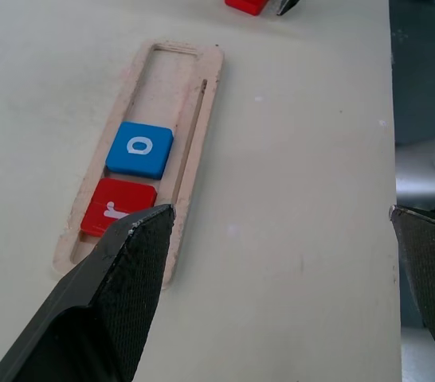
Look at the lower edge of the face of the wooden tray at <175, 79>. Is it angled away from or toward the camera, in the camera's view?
toward
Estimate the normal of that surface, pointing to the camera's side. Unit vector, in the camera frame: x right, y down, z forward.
[-0.04, -0.44, -0.90]
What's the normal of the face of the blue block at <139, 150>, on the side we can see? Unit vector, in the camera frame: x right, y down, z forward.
[0.00, -0.44, -0.90]
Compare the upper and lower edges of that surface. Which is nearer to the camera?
lower
